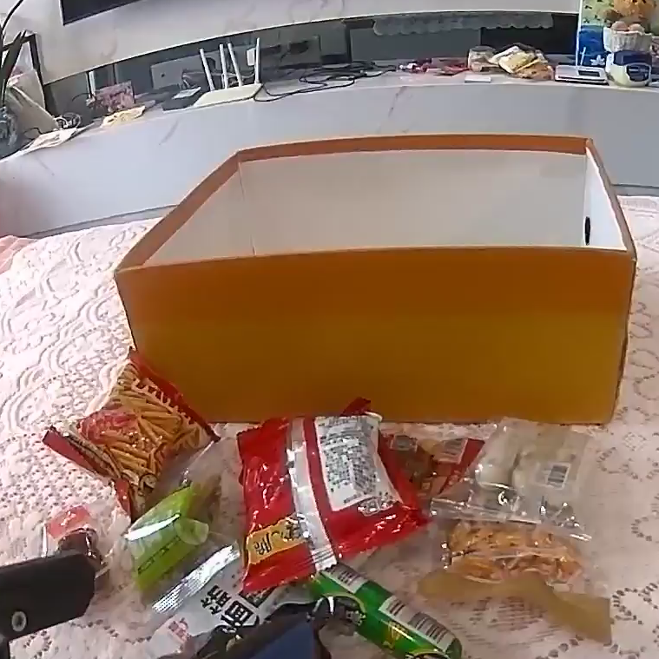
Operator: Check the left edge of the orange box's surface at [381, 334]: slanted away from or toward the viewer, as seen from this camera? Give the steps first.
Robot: Normal (right, down, forward): x=-0.21, y=0.55, z=-0.81
Result: Away from the viewer.
